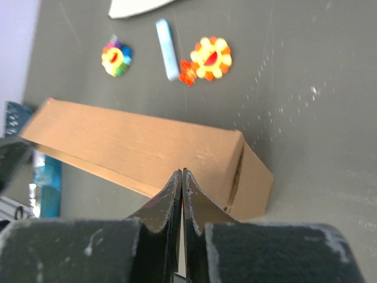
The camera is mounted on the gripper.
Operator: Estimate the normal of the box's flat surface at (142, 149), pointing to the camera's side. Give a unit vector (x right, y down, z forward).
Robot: (-0.36, -0.46, -0.81)
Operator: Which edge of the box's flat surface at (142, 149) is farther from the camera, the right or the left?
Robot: the left edge
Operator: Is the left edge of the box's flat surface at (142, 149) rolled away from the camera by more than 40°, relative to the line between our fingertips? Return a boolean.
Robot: false
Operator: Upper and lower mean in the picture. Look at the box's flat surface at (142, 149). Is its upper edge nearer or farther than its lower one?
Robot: farther
